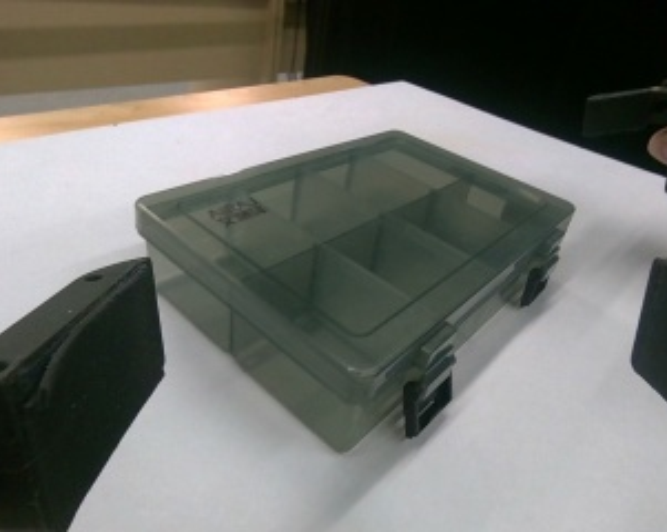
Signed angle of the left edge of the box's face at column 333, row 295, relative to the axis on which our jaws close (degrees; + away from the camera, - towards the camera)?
-10
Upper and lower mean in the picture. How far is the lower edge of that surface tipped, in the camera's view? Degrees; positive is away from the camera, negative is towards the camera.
-53
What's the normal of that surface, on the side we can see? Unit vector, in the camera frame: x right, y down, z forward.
[0.16, -0.83, -0.54]
